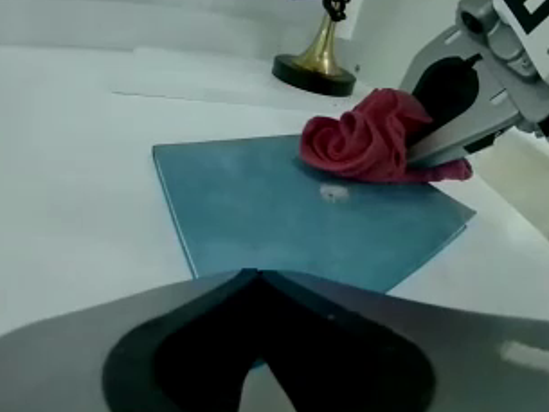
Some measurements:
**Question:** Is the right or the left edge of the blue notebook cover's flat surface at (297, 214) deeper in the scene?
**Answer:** the right edge

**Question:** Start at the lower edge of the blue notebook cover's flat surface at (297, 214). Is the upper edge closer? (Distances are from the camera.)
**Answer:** no

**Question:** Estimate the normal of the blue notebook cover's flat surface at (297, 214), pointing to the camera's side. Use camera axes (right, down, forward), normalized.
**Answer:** (0.24, -0.72, -0.65)

